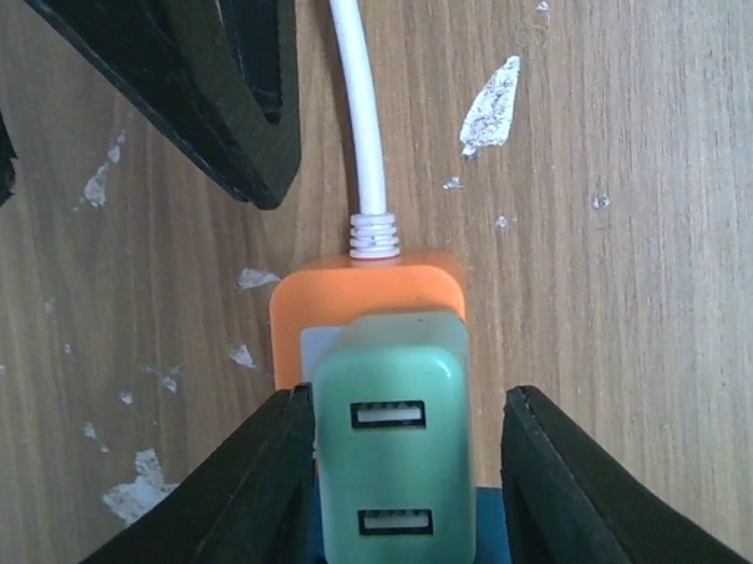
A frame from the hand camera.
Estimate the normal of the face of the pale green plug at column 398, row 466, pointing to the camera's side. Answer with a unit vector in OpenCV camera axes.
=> [-0.15, 0.14, -0.98]
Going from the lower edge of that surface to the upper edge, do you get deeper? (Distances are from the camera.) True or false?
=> False
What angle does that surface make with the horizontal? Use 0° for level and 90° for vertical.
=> 2°
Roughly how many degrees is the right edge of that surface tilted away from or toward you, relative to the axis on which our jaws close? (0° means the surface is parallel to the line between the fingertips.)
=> 6° toward me
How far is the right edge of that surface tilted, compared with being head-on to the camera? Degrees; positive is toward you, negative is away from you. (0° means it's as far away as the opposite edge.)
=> 7
